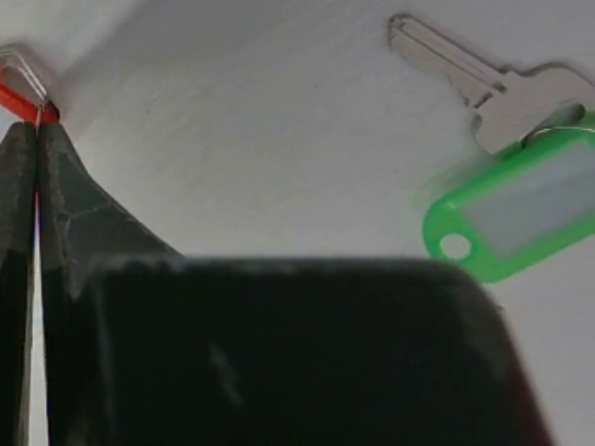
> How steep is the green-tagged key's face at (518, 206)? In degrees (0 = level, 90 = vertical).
29 deg
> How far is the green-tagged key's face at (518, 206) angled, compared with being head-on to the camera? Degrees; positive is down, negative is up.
18
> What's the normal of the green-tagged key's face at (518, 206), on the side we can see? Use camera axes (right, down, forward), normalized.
x=-0.06, y=0.33, z=-0.94
